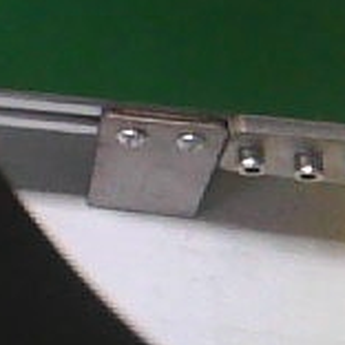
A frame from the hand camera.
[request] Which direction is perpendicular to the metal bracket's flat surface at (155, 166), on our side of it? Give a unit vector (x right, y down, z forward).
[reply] [-0.04, 0.92, -0.38]
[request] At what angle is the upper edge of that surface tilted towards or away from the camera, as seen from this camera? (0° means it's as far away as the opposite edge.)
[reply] towards by 67 deg
